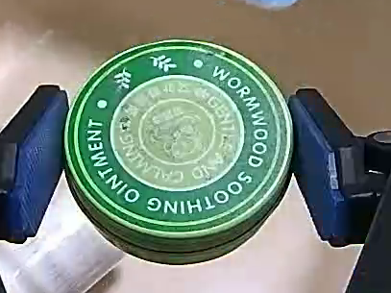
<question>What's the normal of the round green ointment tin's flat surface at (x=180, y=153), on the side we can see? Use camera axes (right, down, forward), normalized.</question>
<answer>[-0.02, -0.41, -0.91]</answer>
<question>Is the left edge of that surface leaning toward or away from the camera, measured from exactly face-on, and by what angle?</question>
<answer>3° away from the camera</answer>
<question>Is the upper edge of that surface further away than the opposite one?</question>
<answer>Yes</answer>
